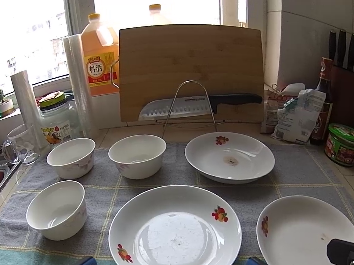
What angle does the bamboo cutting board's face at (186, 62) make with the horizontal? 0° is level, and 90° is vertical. 67°
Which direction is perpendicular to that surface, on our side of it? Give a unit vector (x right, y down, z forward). [-0.02, 0.06, -1.00]
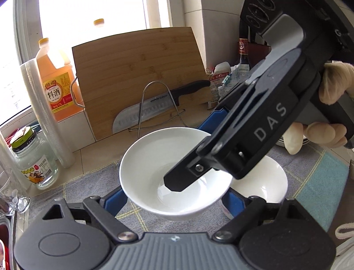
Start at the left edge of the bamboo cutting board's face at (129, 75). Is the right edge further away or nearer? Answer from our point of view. further away
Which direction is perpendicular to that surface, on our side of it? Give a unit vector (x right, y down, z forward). [0.43, 0.08, -0.90]
